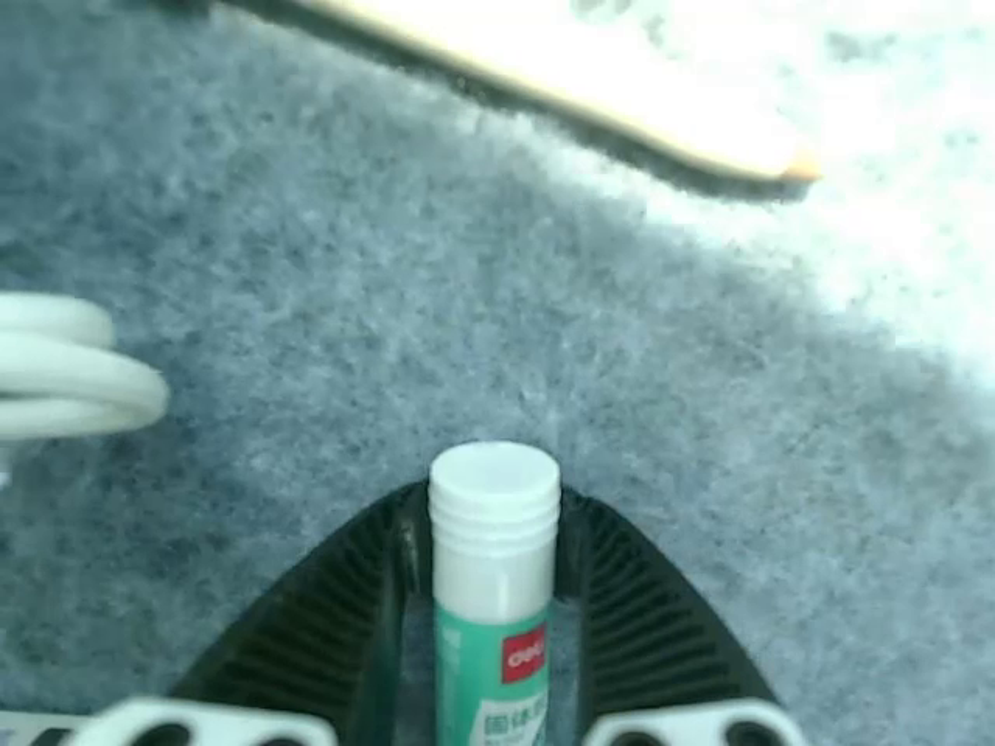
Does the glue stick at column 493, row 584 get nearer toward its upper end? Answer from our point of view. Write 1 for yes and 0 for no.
1
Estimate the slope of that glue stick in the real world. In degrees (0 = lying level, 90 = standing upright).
4°
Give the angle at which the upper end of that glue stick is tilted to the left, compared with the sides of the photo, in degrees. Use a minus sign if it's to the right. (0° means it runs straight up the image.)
1
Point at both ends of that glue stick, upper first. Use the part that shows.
column 490, row 442 and column 495, row 745
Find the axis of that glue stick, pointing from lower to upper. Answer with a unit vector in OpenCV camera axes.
x=-0.01, y=-0.97, z=-0.26
